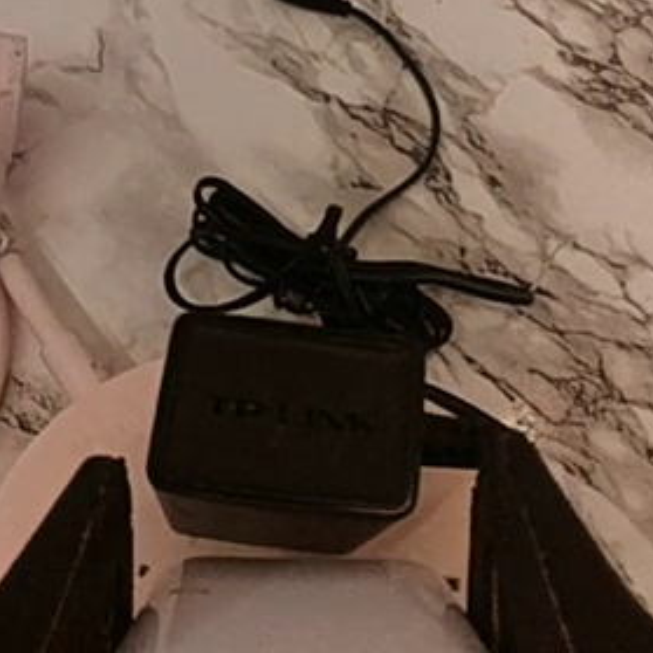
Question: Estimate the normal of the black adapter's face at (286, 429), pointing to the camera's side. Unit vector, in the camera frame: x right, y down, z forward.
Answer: [0.08, -0.32, -0.94]

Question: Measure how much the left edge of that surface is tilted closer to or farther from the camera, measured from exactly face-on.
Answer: closer to the camera by 2°

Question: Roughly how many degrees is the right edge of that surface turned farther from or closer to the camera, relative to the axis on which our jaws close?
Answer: farther from the camera by 2°

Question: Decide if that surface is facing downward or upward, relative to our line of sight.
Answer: upward

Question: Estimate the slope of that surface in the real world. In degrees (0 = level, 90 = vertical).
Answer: 4°

